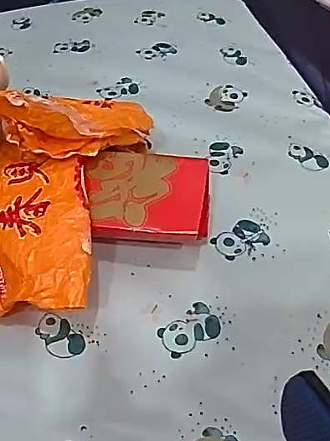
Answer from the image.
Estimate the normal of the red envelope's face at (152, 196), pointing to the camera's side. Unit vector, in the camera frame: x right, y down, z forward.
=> x=-0.04, y=-0.47, z=-0.88
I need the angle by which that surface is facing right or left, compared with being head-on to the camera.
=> Left by 4°
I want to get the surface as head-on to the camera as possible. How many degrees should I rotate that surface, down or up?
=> Turn it down by 31°
